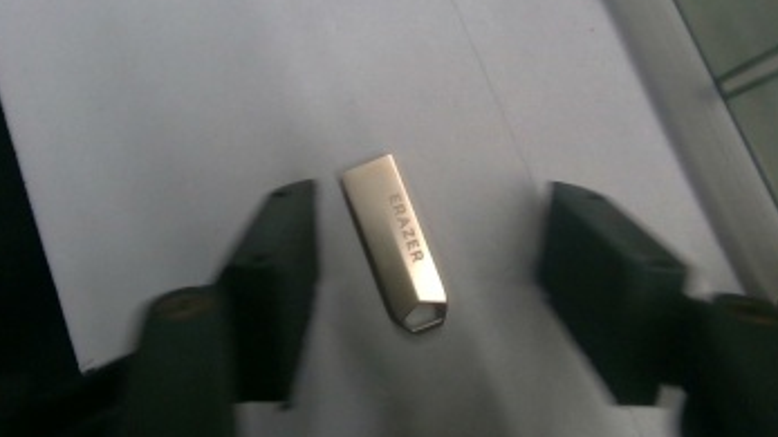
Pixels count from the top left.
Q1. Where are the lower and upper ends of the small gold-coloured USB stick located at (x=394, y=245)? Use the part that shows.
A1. (x=428, y=330) and (x=362, y=163)

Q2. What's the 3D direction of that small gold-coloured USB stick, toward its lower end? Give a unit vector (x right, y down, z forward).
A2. [0.37, 0.91, -0.17]

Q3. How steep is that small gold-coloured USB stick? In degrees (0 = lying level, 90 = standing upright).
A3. 6 degrees

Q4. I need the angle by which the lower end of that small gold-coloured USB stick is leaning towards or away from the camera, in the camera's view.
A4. 7 degrees towards

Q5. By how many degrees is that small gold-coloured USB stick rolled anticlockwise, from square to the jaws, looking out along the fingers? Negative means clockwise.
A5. 25

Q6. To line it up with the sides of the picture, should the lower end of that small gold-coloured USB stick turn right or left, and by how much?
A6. Turn it 22 degrees left

